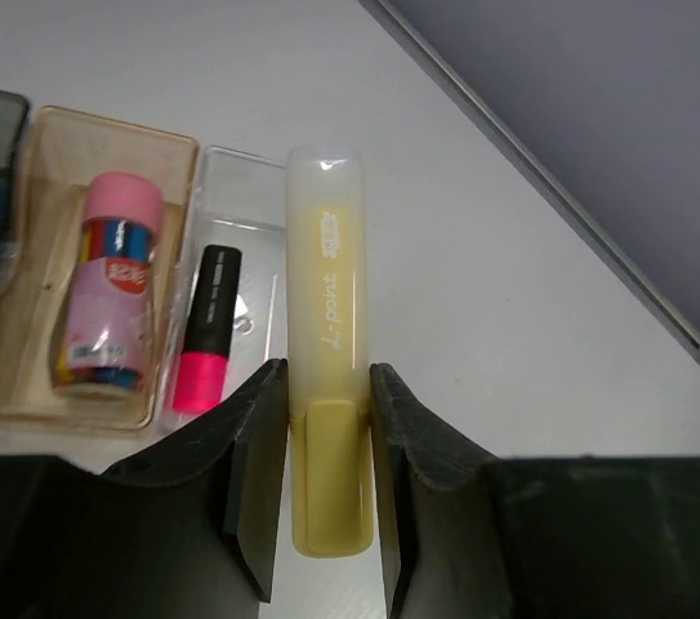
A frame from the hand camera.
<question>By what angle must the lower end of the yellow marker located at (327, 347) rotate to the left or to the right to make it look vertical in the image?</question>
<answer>Turn it left by 1 degree</answer>
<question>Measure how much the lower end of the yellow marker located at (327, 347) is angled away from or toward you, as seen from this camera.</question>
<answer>Toward by 8 degrees</answer>
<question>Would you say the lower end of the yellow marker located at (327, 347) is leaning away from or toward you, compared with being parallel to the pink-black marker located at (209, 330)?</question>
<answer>Away</answer>
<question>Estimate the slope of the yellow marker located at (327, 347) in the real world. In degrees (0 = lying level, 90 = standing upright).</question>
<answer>10 degrees</answer>
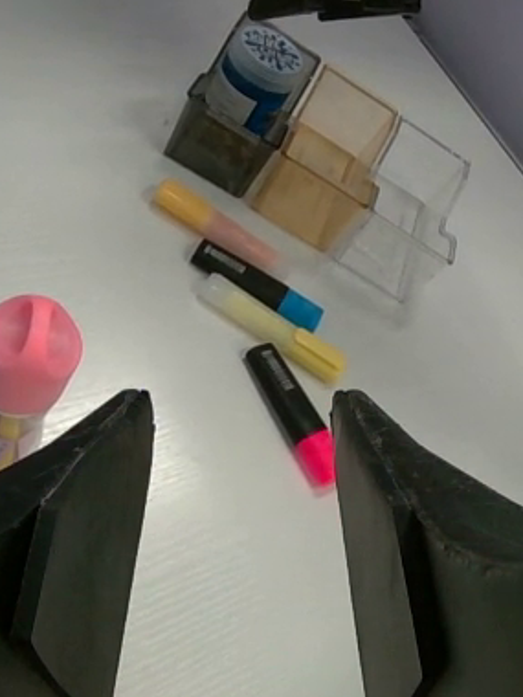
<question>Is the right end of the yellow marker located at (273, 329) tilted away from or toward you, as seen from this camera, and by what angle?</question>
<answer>Away by 4 degrees</answer>
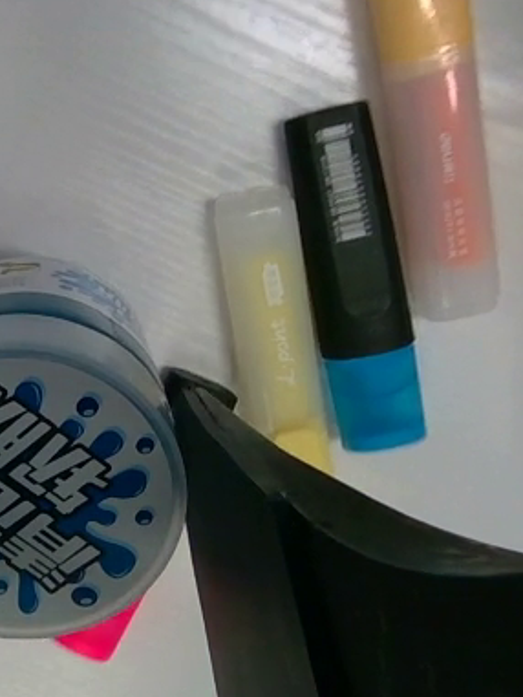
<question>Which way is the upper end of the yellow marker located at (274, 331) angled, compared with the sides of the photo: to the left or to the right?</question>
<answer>Left</answer>
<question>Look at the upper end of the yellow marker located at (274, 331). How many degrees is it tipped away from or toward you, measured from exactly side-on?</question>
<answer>Toward by 15 degrees</answer>
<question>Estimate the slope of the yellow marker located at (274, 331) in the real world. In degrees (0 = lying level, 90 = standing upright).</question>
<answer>3 degrees</answer>
